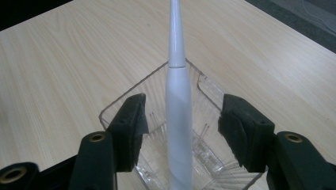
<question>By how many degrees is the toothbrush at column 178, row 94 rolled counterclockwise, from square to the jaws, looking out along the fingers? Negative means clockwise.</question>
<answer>3</answer>
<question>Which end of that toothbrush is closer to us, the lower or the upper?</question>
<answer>Upper</answer>
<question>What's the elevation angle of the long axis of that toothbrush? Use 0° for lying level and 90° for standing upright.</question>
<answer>39 degrees</answer>
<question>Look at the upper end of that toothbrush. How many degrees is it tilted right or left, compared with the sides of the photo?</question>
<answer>2 degrees left</answer>
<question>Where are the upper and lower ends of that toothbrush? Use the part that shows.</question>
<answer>column 174, row 0 and column 181, row 189</answer>
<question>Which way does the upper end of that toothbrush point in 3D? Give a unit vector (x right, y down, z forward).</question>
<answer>(-0.05, -0.98, -0.19)</answer>
